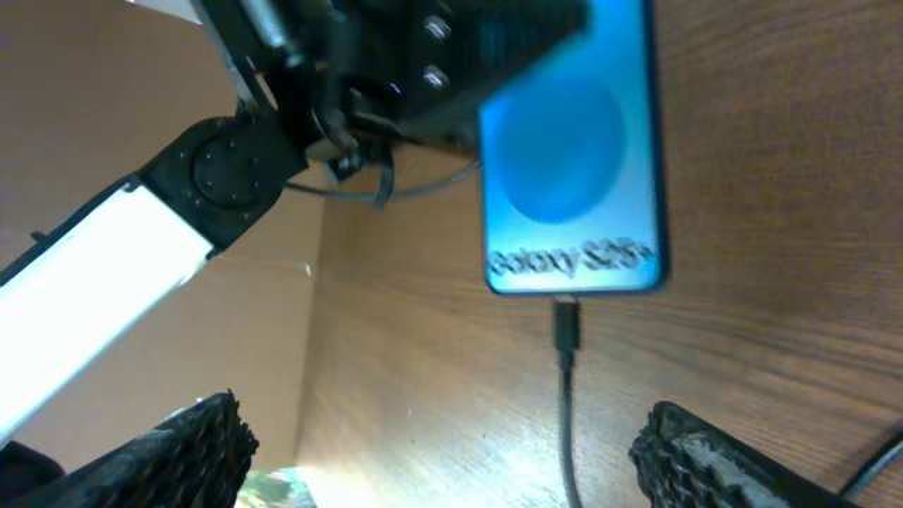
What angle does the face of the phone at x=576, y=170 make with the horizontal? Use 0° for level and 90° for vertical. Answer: 18°
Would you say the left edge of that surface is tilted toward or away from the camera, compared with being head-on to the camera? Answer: away
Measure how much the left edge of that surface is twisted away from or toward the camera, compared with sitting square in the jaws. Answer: away by 42°
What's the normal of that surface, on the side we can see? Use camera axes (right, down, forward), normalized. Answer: (-0.67, -0.04, -0.74)
